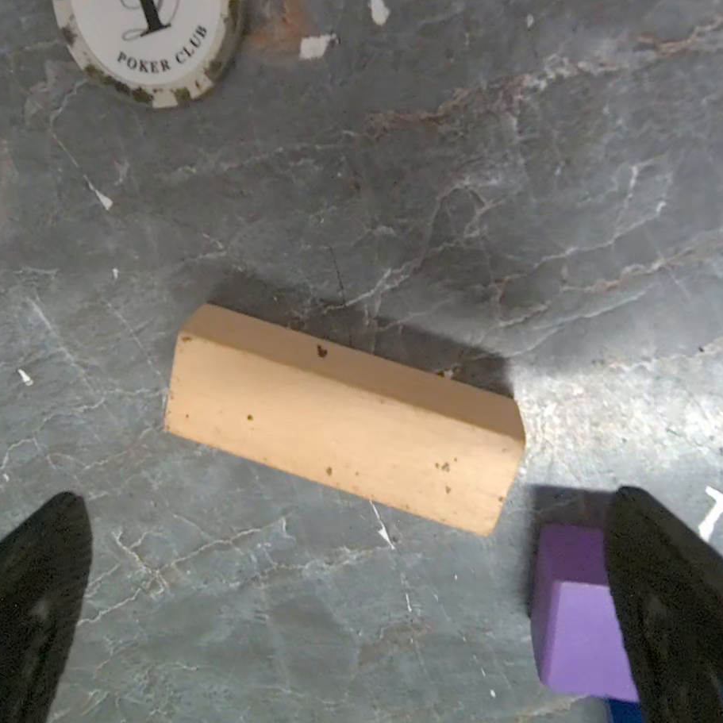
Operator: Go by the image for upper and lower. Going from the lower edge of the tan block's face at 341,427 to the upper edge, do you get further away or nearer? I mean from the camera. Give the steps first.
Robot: Normal (right, down, forward): x=-0.12, y=0.49, z=-0.86
Result: nearer
